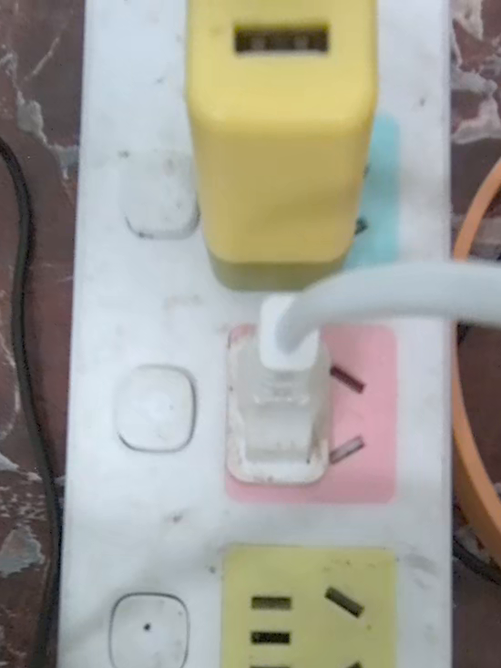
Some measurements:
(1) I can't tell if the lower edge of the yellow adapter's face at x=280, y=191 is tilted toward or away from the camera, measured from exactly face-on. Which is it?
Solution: Away from the camera
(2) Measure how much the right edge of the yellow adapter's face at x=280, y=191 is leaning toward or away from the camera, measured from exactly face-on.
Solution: 1 degree toward the camera
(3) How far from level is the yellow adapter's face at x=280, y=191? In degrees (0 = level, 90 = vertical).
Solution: 89 degrees
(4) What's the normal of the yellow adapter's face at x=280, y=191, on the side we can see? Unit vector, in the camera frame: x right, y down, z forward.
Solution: [-0.02, 0.92, -0.39]
